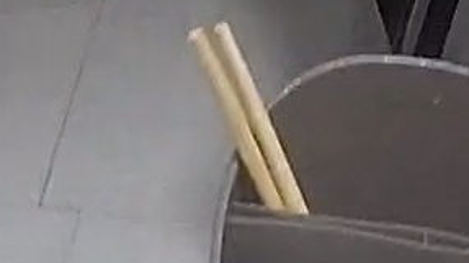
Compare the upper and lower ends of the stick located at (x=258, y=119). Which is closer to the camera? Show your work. Ends: upper (x=217, y=24); lower (x=299, y=216)
Axis, lower to upper (right, down, forward): (-0.36, -0.86, -0.37)
Result: Upper
